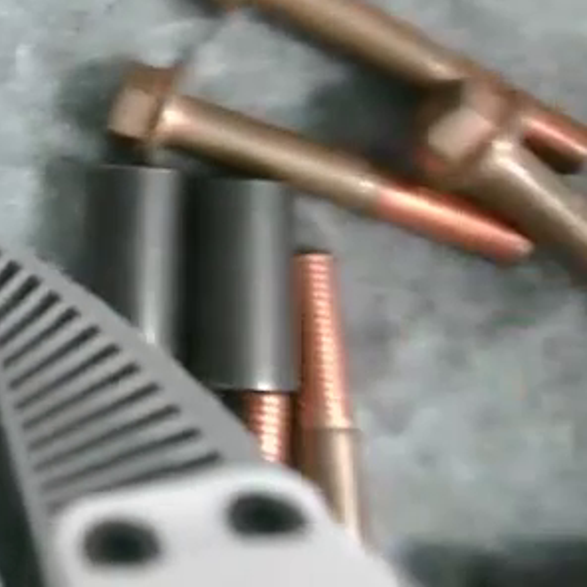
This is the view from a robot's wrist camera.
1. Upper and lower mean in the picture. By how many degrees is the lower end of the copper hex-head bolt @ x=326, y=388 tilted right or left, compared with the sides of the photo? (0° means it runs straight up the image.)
5° right
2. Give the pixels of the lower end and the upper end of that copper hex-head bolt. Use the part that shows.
x=338, y=537 and x=314, y=252
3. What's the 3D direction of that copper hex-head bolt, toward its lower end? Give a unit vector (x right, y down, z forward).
x=0.04, y=1.00, z=-0.07
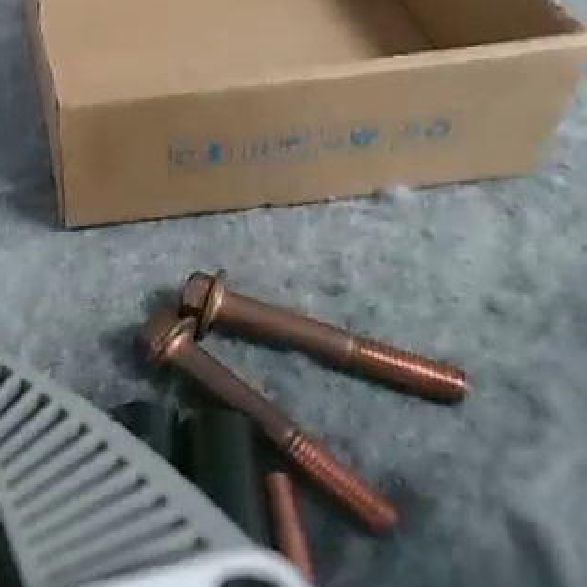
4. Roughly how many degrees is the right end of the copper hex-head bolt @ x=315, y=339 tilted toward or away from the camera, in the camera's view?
2° away
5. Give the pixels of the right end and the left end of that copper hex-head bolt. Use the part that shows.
x=467, y=391 and x=181, y=293
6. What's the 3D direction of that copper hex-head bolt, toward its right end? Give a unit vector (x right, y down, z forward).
x=0.95, y=0.31, z=0.00
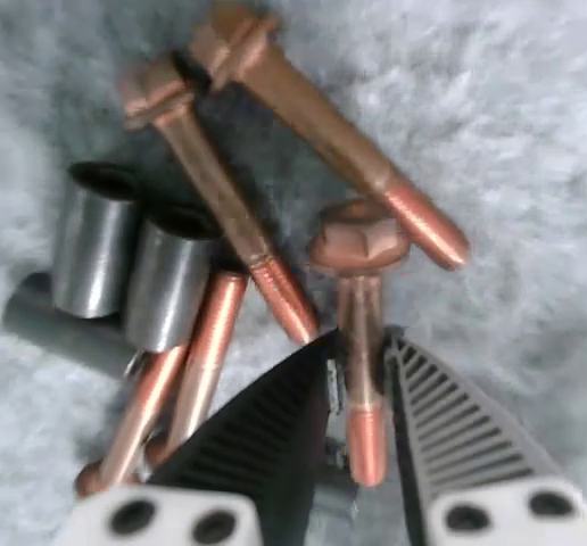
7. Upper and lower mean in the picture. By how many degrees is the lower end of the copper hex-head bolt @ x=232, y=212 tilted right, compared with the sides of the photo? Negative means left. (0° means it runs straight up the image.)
32
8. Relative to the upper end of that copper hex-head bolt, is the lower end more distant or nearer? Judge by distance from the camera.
more distant
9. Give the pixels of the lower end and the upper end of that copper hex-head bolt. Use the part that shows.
x=310, y=340 and x=140, y=65
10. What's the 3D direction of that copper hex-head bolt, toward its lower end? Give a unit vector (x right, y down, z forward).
x=0.46, y=0.78, z=0.42
